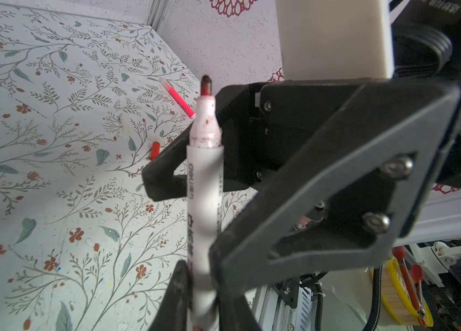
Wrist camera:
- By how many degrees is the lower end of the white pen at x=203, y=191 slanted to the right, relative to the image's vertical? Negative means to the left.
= -2
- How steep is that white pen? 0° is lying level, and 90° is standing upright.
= 40°
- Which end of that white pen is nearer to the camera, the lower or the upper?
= the upper end
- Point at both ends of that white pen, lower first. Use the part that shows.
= x=199, y=330 and x=206, y=75
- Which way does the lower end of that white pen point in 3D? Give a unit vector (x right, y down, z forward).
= x=-0.05, y=0.99, z=0.15
